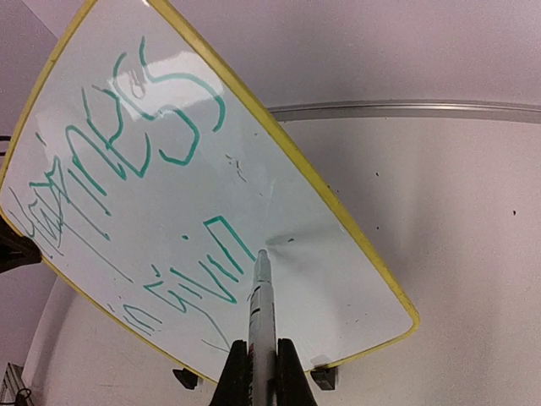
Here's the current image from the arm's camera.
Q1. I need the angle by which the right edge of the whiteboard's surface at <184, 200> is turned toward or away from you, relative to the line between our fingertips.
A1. toward me by 5°

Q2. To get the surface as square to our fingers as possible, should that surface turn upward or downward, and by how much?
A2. turn it upward by 4°

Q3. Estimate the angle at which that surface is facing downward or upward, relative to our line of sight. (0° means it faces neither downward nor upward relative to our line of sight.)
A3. downward by 31°

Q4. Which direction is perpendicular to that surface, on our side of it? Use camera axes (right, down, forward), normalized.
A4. [-0.06, 0.50, -0.86]

